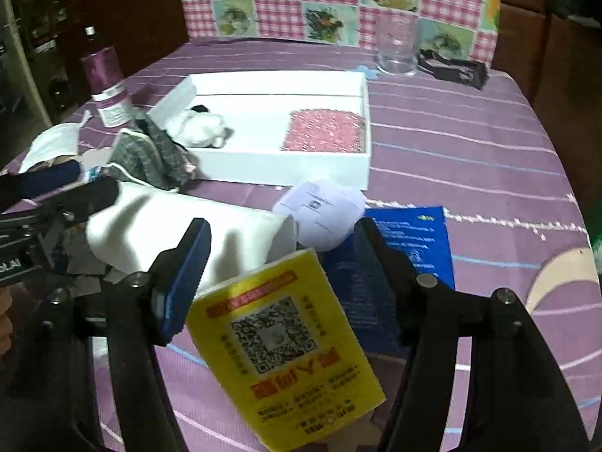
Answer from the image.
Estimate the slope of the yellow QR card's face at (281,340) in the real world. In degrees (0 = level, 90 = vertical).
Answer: 33 degrees
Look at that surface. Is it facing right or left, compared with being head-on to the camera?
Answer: Right
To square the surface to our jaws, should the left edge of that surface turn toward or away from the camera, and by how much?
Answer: Turn it 10 degrees away from the camera
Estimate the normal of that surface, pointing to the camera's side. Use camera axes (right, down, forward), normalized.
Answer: x=0.25, y=-0.17, z=-0.95
